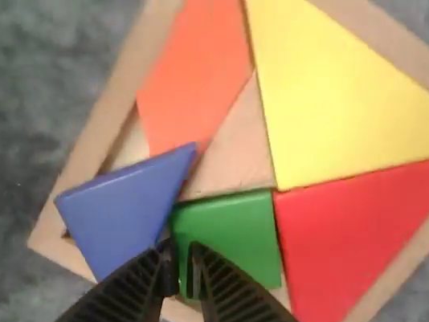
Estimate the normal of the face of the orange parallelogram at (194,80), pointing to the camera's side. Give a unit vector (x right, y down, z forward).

(0.04, 0.16, -0.99)

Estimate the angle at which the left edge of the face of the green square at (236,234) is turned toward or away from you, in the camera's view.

3° toward

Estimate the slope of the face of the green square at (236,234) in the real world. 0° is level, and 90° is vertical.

3°

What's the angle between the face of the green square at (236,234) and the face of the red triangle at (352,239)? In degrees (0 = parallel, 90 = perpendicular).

3°

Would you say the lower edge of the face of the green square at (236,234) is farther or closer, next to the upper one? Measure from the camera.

farther

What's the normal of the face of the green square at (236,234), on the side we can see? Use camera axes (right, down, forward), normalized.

(0.00, 0.23, -0.97)

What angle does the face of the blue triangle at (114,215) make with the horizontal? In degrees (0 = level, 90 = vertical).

6°

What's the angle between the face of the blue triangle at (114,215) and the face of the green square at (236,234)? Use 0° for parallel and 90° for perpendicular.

5°

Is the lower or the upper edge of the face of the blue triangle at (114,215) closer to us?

upper

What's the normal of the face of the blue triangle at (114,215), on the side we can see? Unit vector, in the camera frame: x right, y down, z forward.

(0.08, 0.20, -0.98)

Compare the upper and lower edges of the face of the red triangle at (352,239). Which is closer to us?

upper

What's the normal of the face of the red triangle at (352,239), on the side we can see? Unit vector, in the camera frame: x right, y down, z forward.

(0.05, 0.22, -0.98)

